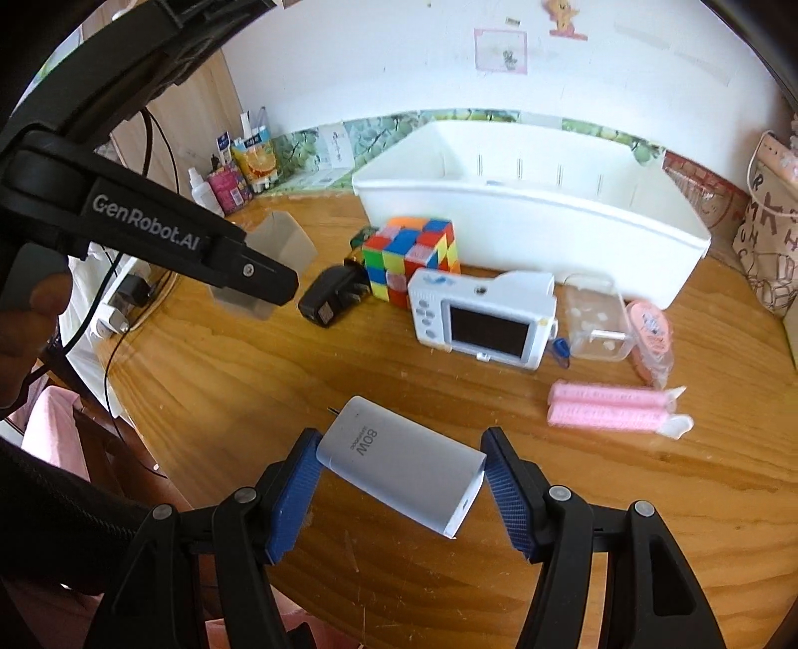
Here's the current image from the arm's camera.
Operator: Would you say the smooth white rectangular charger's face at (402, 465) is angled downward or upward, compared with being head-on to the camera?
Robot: Up.
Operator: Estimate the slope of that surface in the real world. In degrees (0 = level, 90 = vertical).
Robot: 3 deg.
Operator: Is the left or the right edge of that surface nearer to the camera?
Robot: Right.
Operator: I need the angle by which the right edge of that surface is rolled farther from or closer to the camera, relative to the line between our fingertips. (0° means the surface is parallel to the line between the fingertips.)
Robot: 12 deg closer.
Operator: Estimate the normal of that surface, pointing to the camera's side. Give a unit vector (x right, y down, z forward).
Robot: [-0.22, -0.67, -0.71]
